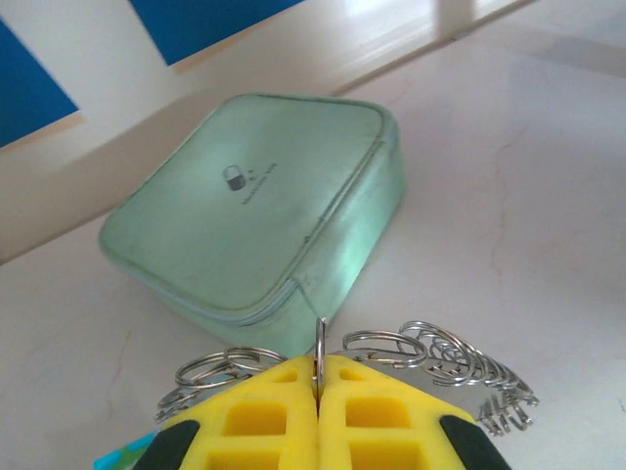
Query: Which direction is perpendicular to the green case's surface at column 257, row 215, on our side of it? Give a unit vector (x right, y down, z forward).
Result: [-0.26, -0.61, -0.75]
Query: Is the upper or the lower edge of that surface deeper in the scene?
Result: upper
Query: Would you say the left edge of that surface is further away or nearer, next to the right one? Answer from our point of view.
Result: further away
